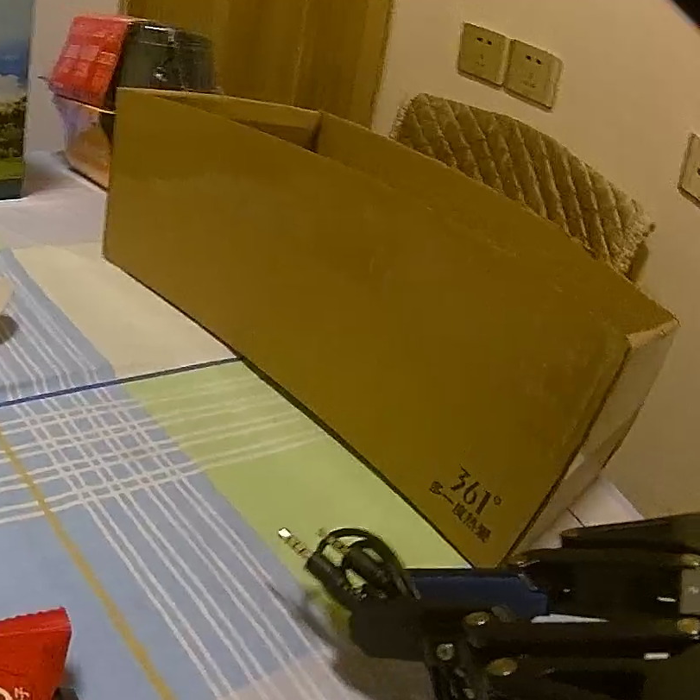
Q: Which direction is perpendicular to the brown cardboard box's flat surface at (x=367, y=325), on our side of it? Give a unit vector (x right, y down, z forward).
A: [-0.60, 0.16, -0.78]
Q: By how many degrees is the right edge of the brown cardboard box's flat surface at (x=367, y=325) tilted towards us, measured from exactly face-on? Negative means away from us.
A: 35
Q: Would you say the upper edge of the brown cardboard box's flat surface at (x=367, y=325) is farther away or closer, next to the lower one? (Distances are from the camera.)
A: closer
